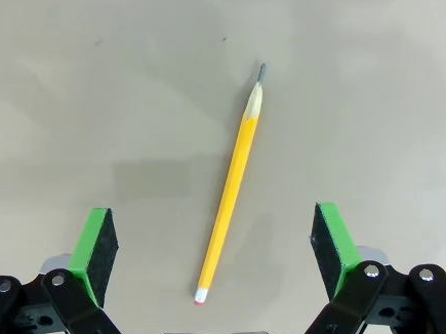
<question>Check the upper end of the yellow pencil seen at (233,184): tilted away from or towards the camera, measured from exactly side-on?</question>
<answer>towards</answer>
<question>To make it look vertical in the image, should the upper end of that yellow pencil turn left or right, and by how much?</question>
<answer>turn it 15° left</answer>
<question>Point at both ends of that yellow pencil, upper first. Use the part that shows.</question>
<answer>(264,64) and (198,304)</answer>
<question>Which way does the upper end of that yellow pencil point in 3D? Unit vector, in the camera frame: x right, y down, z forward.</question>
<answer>(0.22, -0.87, -0.45)</answer>
